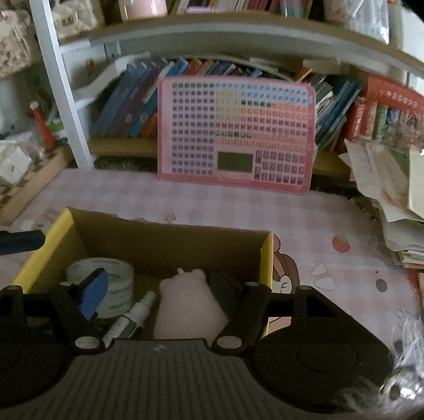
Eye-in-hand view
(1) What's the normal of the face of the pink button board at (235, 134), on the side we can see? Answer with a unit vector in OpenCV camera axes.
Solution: (-0.12, 0.29, -0.95)
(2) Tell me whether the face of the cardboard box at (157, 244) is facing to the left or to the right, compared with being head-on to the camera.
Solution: Left
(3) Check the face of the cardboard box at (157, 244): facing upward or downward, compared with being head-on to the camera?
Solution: Down
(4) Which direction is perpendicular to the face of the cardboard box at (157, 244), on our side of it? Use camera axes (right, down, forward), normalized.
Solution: (-0.14, 0.65, -0.75)
